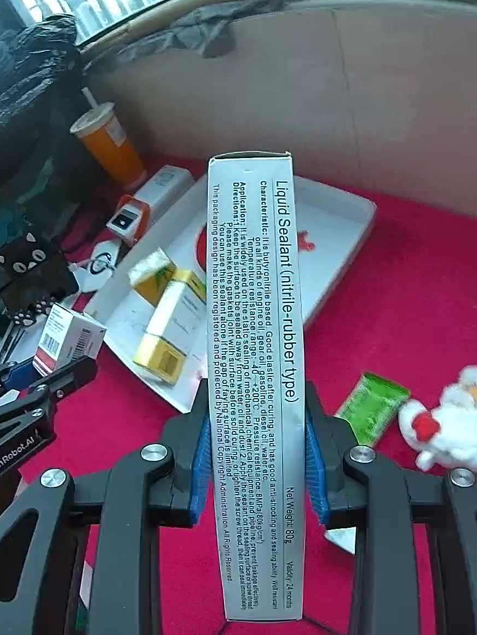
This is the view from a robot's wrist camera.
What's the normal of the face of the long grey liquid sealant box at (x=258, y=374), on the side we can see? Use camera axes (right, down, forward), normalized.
x=-0.07, y=-0.09, z=-0.99

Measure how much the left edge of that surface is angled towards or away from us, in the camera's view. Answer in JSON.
{"direction": "away", "degrees": 1}

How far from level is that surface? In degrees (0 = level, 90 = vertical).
28 degrees

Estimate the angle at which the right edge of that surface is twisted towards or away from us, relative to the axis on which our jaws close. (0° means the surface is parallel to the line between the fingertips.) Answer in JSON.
{"direction": "towards", "degrees": 2}

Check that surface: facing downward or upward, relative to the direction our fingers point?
up

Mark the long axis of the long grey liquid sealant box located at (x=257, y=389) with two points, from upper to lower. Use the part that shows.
(x=250, y=152) and (x=264, y=621)

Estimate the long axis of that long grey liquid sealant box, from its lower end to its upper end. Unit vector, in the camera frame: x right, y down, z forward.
x=-0.02, y=-1.00, z=0.09

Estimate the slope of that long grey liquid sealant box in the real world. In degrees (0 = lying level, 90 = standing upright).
23 degrees

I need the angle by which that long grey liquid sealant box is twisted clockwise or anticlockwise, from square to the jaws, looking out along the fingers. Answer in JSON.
{"direction": "anticlockwise", "degrees": 2}

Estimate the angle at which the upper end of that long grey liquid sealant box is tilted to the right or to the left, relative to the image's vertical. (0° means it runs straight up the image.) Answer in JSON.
{"direction": "left", "degrees": 2}

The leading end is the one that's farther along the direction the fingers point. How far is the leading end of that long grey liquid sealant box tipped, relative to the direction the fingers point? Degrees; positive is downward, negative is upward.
-67

